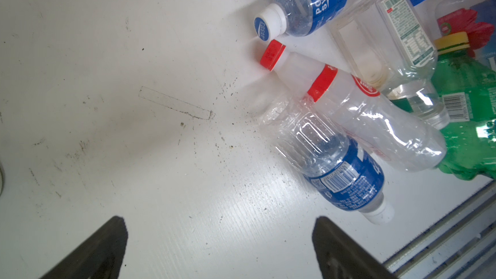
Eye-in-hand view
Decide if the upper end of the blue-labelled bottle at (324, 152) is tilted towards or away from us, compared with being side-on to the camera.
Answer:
towards
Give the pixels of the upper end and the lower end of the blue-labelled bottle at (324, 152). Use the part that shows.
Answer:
(276, 102) and (390, 220)
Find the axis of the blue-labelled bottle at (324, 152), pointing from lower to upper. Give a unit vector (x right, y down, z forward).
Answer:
(-0.71, -0.68, -0.20)
